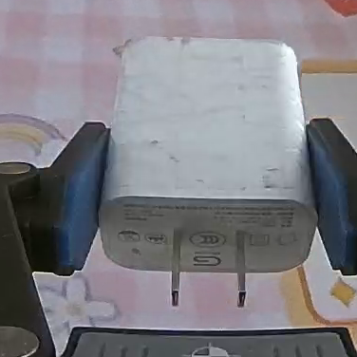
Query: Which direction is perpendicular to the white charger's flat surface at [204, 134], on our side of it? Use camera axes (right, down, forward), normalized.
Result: x=-0.06, y=-0.63, z=-0.77
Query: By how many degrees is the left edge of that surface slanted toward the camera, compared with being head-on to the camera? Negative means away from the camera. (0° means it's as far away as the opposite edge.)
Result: -3
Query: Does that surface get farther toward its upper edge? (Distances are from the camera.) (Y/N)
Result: Y
